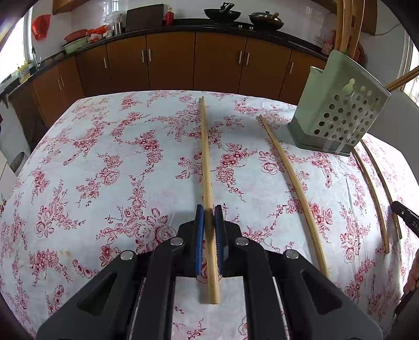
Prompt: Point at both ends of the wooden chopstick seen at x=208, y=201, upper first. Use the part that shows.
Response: x=202, y=96 and x=214, y=304

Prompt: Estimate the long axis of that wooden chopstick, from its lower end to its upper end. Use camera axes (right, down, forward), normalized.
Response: [-0.06, -0.79, 0.61]

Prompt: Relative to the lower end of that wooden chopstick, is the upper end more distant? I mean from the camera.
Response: Yes.

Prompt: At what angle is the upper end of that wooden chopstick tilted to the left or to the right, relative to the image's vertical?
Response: 3 deg left.

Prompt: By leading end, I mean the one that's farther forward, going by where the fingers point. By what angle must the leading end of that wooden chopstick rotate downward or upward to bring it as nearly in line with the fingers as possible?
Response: Turn it 37 deg down.

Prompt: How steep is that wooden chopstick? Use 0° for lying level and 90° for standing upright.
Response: 1 deg.

